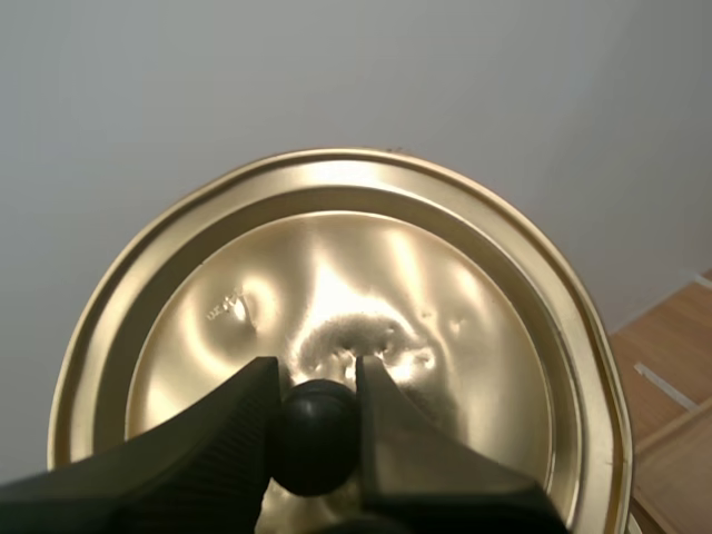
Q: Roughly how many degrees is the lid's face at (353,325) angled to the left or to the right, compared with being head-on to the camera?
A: 7 degrees left.
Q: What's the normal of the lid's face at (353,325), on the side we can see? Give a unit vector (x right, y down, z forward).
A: [-0.12, -0.15, -0.98]
